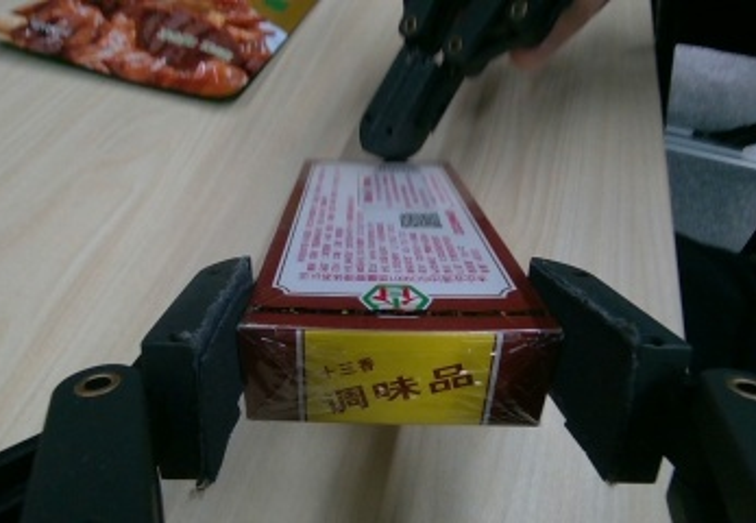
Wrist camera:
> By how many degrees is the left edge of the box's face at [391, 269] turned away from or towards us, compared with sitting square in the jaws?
0°
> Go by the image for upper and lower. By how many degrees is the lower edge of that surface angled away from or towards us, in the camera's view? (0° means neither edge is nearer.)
61° towards us
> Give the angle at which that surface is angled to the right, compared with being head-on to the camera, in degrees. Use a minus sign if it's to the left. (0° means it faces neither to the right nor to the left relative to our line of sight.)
5
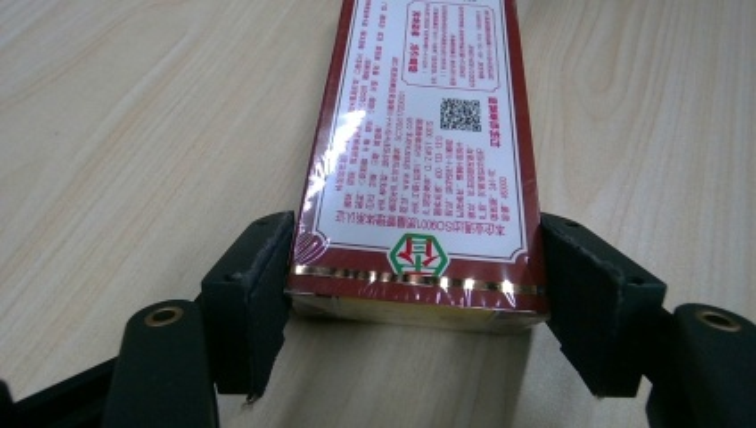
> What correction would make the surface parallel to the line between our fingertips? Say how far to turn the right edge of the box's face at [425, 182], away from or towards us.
turn it 1° towards us
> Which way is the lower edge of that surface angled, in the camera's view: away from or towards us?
towards us
